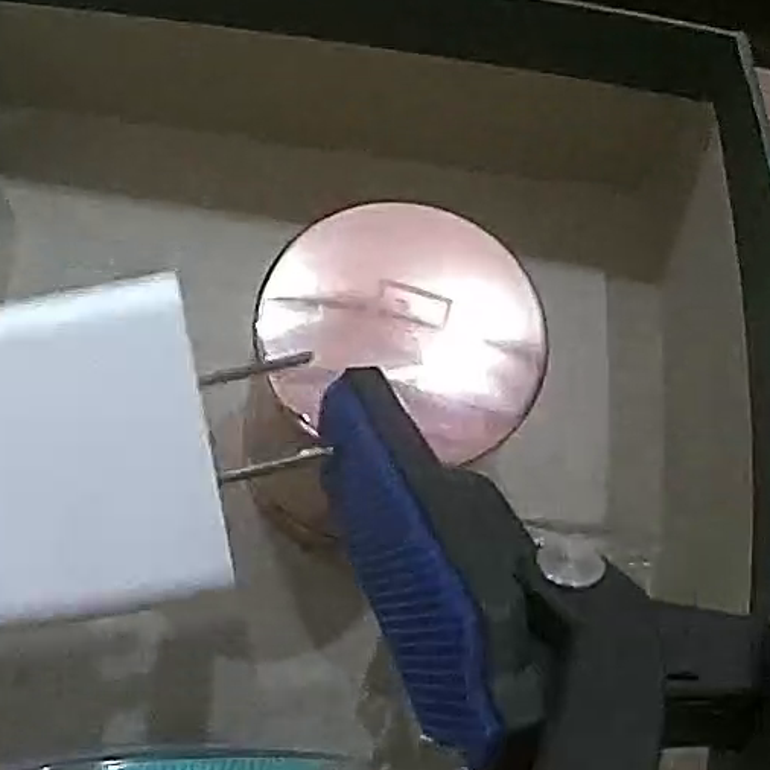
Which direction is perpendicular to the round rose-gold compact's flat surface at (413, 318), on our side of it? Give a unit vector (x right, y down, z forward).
(0.15, -0.38, -0.91)
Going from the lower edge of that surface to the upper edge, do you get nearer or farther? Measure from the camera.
farther
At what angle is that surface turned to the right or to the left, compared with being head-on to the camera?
11 deg to the right
